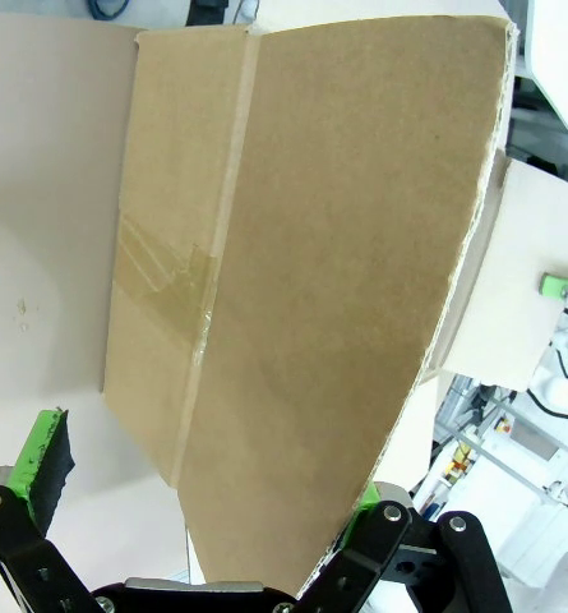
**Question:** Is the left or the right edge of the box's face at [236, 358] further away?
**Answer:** The left edge.

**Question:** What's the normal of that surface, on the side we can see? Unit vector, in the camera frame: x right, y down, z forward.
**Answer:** [-0.79, 0.00, -0.62]

